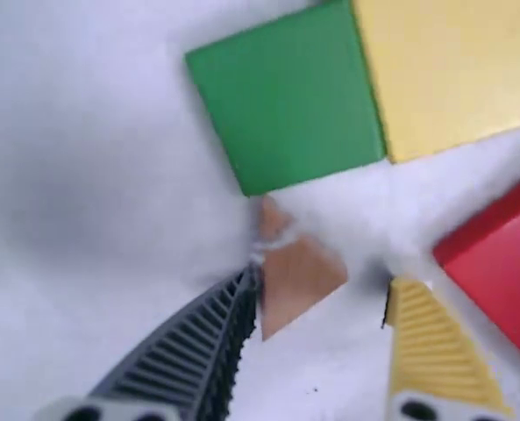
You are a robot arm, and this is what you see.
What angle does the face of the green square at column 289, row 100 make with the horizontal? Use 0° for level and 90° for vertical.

1°.

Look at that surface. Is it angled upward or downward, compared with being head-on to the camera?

Down.

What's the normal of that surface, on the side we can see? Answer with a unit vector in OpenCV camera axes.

(-0.06, 0.48, -0.88)

